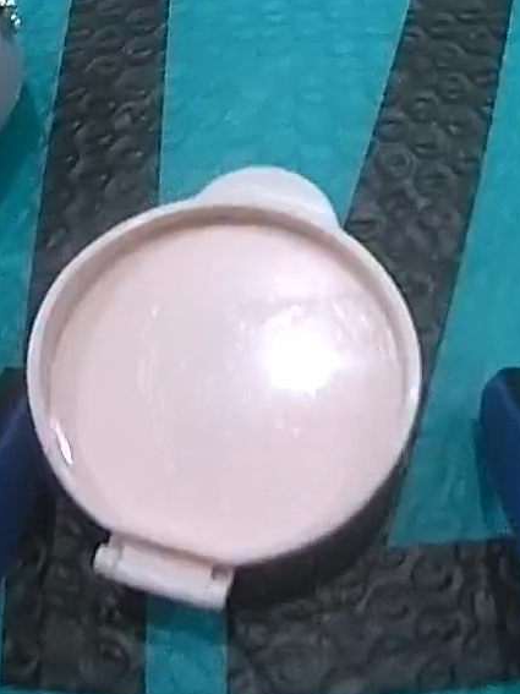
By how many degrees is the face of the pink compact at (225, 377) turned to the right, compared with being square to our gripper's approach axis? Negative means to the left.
-2
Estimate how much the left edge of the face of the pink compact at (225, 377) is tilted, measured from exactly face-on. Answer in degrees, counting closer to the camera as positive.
-4
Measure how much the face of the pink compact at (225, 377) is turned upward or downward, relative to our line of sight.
Up by 14 deg.
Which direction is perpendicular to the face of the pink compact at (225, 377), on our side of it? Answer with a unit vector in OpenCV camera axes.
(-0.03, -0.29, -0.96)
